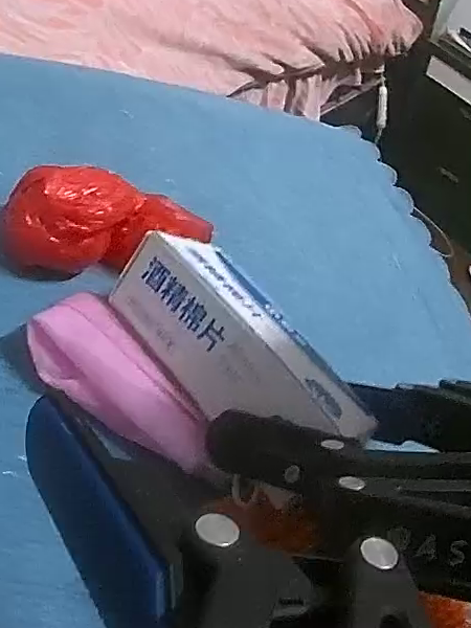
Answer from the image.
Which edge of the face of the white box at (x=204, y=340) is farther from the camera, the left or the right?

left

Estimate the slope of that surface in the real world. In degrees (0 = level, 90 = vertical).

69 degrees

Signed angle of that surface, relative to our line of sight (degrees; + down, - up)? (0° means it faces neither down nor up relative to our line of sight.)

-3

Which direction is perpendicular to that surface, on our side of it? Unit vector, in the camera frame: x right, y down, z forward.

[-0.41, -0.07, -0.91]

